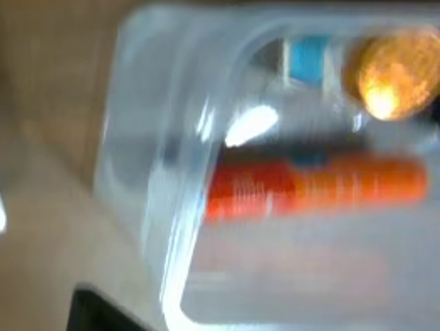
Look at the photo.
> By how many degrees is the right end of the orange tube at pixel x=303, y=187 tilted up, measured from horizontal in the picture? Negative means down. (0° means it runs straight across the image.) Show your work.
Ends: right x=428, y=176; left x=202, y=197
Result: 5
